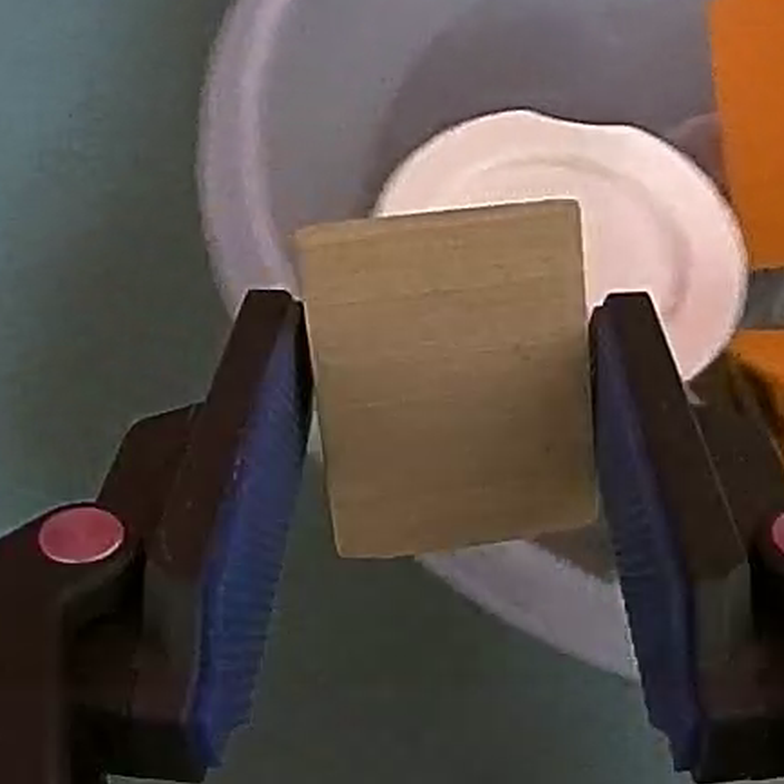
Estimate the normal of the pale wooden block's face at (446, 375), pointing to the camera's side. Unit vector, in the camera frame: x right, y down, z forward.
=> [0.02, 0.36, -0.93]
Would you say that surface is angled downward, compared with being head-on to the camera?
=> Yes
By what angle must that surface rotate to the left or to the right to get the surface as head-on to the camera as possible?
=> Turn it to the left by 4 degrees
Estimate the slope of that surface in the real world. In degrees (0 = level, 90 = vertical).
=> 48 degrees
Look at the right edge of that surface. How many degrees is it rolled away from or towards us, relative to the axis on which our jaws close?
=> Away from us by 4 degrees
